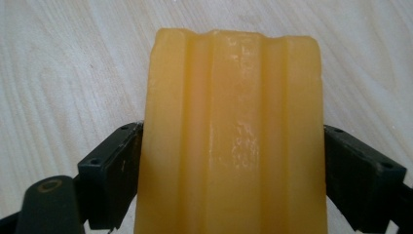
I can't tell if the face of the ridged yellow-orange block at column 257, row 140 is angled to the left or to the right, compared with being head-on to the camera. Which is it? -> to the right
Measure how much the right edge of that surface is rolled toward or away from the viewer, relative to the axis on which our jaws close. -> away from the viewer by 5 degrees
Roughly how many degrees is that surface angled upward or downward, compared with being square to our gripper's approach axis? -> upward by 25 degrees
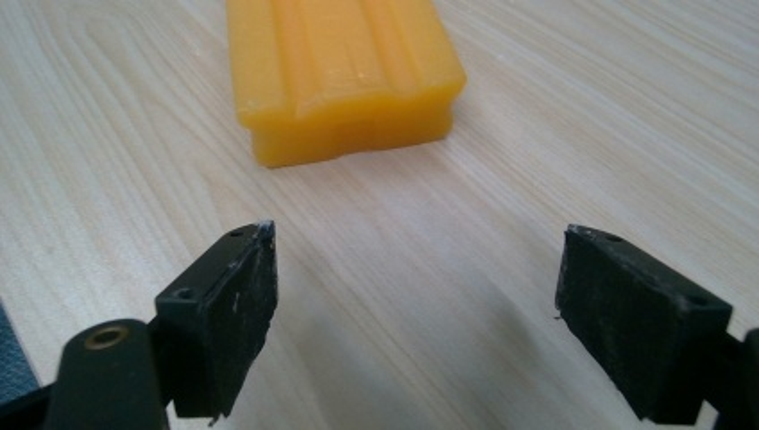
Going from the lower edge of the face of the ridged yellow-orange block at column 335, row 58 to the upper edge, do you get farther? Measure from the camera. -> yes
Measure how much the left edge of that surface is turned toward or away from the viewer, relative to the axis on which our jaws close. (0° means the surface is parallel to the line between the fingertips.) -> toward the viewer by 3 degrees
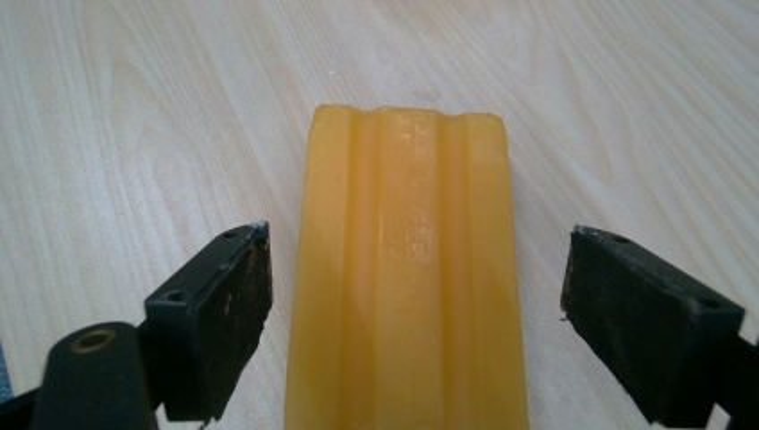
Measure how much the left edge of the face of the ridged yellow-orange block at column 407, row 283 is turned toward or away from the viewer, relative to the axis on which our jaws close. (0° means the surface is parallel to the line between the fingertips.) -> toward the viewer by 4 degrees
